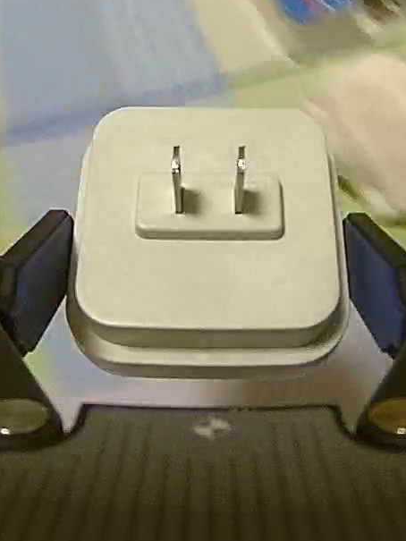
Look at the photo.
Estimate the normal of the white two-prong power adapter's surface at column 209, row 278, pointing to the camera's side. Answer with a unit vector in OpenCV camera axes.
x=0.01, y=-0.48, z=-0.88
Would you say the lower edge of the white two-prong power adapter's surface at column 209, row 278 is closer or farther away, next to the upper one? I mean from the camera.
closer
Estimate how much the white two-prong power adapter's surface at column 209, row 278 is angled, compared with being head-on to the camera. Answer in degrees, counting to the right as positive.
1
